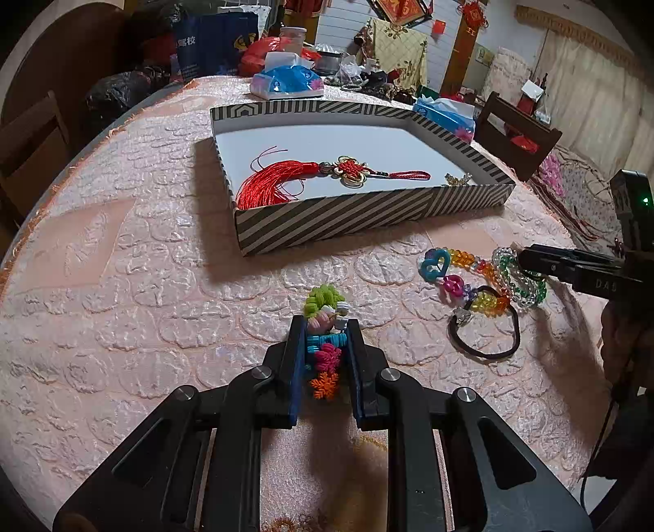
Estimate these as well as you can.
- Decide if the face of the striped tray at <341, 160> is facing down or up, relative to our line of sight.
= Up
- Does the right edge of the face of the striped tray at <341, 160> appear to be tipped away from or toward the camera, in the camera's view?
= Away
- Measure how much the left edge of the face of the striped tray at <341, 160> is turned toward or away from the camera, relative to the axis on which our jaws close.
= Toward by 7°
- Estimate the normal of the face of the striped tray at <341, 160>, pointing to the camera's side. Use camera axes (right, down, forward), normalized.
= (0.15, -0.63, -0.76)
